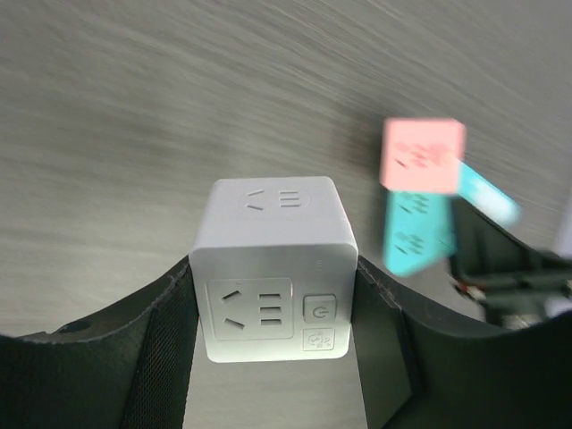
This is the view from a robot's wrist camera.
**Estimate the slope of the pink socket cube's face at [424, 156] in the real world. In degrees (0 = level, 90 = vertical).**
44 degrees

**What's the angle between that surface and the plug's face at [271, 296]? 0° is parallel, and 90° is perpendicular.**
23 degrees

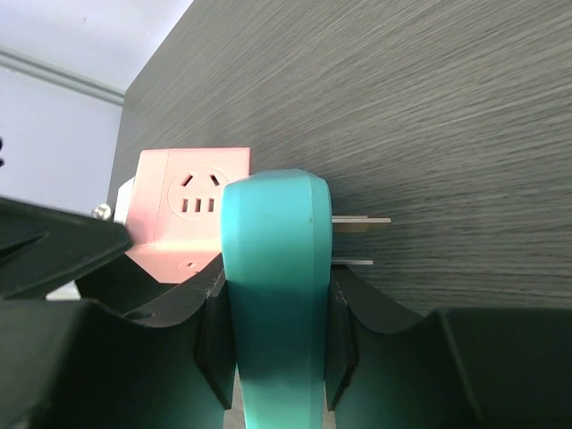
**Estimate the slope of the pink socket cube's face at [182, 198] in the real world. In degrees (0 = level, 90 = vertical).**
50 degrees

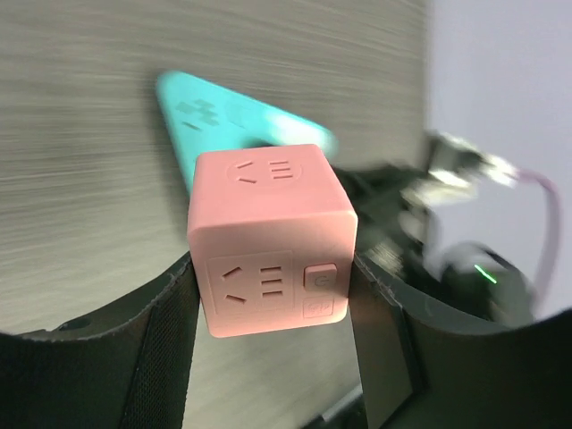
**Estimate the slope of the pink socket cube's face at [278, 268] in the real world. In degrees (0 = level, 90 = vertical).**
42 degrees

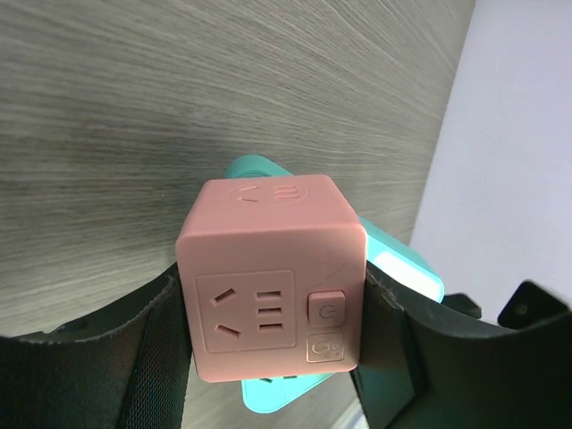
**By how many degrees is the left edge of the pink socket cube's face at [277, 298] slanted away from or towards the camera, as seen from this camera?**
3 degrees towards

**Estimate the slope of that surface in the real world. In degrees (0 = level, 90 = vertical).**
49 degrees

